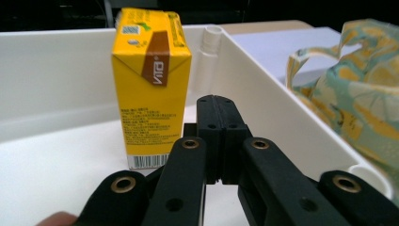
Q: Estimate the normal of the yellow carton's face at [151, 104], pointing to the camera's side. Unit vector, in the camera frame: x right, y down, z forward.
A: x=0.15, y=0.66, z=-0.73
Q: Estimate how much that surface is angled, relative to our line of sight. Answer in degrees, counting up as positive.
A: -39
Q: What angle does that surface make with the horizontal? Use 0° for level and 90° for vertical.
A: 86°
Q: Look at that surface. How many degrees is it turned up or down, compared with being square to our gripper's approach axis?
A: 24° down
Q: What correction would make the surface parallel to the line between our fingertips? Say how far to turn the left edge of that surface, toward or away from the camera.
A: turn it 9° away from the camera
